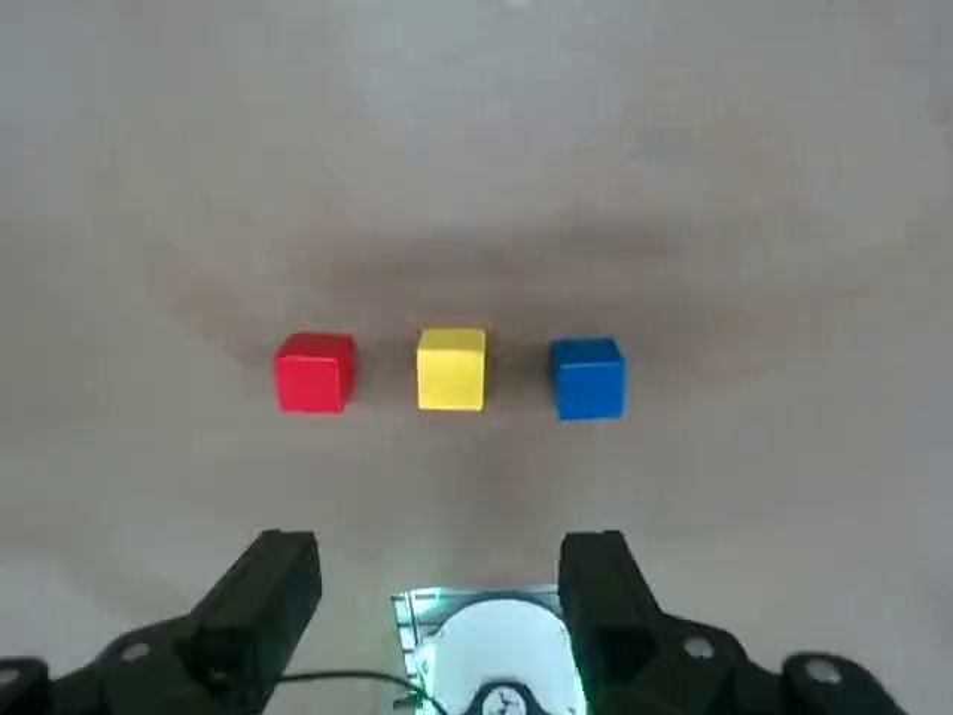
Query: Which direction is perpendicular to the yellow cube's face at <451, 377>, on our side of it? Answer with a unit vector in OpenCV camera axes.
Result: [-0.04, 0.38, -0.92]
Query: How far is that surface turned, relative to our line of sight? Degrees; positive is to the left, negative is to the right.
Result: 5
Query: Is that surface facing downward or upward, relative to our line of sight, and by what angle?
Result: down by 25 degrees
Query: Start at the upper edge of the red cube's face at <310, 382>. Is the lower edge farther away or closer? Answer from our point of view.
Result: farther away
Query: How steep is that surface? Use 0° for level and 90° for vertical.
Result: 1 degree
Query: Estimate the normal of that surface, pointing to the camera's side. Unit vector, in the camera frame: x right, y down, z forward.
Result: [-0.04, 0.41, -0.91]
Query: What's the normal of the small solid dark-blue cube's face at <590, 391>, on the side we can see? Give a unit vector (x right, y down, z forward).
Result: [-0.05, 0.37, -0.93]
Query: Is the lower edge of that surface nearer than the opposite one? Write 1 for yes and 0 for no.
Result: 0
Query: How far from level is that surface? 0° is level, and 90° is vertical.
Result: 2 degrees
